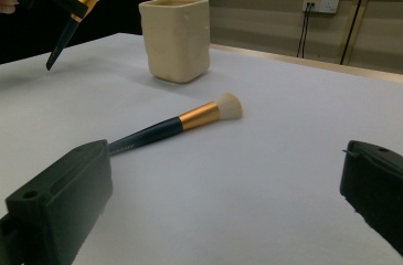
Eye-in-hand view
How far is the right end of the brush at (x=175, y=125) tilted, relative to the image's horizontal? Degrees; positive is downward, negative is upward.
-21

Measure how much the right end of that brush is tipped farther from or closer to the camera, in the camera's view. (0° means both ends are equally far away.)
Farther by 14°.

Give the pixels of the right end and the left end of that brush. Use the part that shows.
(x=239, y=101) and (x=109, y=150)

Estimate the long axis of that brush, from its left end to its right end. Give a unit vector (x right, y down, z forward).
x=0.88, y=-0.35, z=0.31

